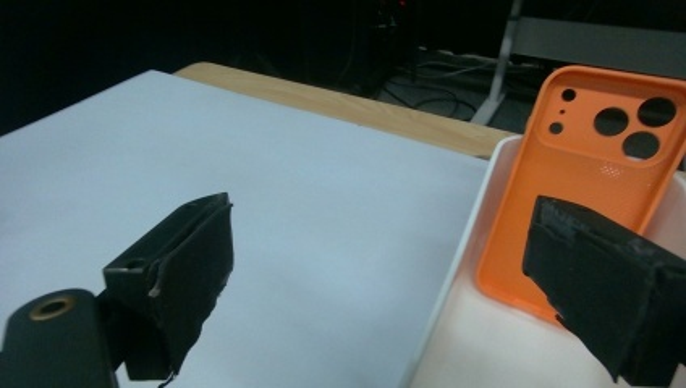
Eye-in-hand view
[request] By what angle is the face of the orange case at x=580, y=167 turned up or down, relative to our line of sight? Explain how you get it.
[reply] Normal (right, down, forward): x=-0.41, y=0.13, z=-0.90
Result: 4° down.
